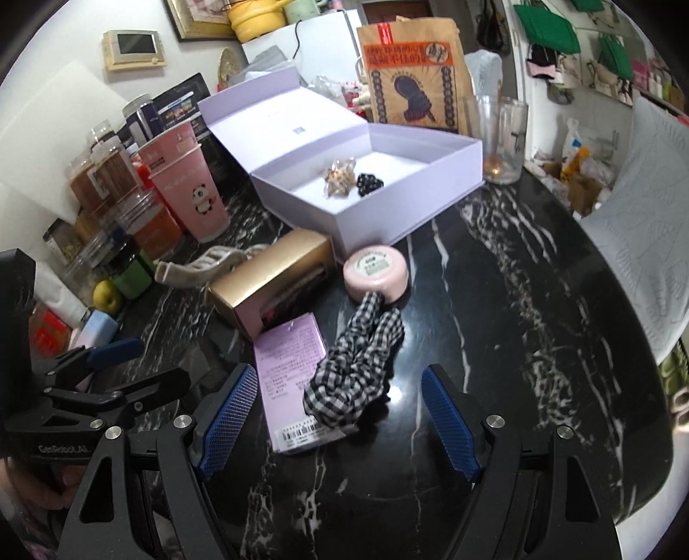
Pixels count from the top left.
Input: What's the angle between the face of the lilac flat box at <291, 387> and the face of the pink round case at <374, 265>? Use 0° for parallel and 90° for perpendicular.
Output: 2 degrees.
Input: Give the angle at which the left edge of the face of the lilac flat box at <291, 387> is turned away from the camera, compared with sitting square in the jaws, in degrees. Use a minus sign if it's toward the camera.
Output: 15
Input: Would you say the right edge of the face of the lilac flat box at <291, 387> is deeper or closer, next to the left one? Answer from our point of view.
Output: Closer.
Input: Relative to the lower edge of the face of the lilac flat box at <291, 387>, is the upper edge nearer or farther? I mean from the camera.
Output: Farther.
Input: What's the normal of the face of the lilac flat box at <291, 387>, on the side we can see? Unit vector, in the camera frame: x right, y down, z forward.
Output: [-0.24, -0.69, -0.68]
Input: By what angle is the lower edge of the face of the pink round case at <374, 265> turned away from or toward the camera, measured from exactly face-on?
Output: Toward by 45 degrees.
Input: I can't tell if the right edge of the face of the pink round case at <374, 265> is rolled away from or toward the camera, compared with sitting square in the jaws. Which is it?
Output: Toward.
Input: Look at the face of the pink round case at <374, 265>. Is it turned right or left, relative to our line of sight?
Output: Left.
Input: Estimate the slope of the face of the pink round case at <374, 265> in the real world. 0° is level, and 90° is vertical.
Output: 2 degrees.
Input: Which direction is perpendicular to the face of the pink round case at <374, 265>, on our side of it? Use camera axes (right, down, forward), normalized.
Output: [-0.24, -0.66, -0.71]
